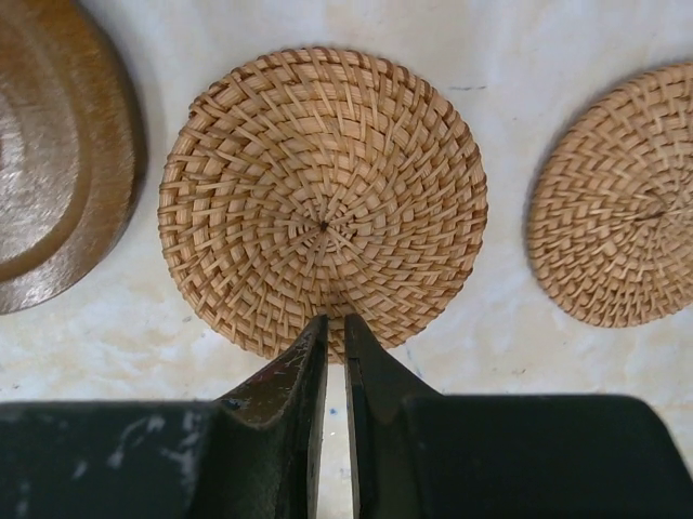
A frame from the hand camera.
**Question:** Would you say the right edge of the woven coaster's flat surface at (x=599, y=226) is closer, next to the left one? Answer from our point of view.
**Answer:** no

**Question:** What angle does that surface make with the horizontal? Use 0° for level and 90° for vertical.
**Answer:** 3°

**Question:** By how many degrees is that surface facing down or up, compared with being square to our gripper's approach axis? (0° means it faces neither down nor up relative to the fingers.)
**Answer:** up by 30°

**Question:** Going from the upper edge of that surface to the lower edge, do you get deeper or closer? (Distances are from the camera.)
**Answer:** deeper

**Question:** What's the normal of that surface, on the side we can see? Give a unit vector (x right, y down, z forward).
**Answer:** [0.10, 0.34, -0.94]

